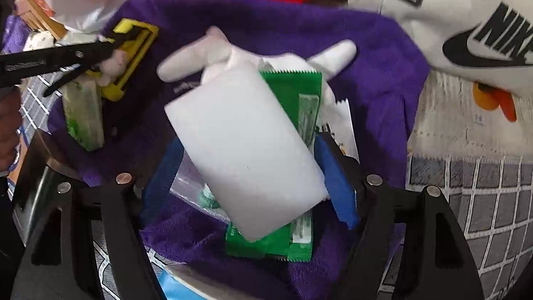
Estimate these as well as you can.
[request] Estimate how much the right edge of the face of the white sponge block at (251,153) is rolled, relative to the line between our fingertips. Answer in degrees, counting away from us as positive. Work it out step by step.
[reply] Normal (right, down, forward): (-0.03, 0.07, -1.00)
Line between the fingertips: (1.00, -0.01, 0.08)
Result: -7
